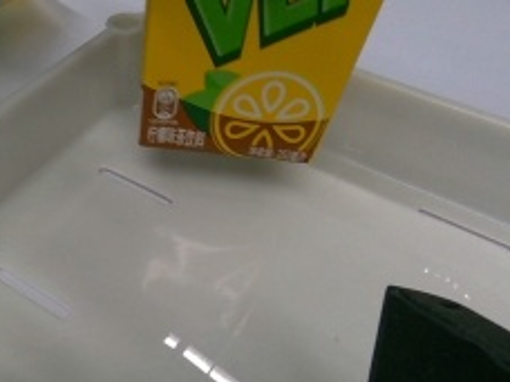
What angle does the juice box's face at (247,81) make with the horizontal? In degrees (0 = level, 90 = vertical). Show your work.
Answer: Normal (right, down, forward): (0.05, 0.65, -0.76)
Up: (0.20, -0.70, -0.69)
Result: 86°
